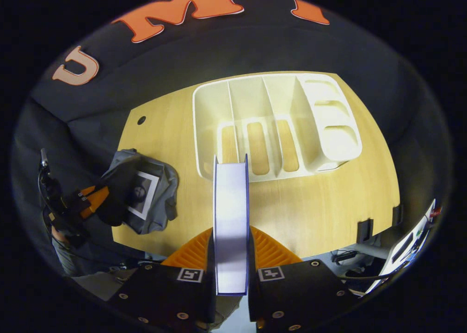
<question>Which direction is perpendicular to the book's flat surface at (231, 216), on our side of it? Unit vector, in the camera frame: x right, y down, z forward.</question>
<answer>[0.01, -0.33, -0.94]</answer>
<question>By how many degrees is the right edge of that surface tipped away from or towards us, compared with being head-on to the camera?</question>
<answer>0°</answer>
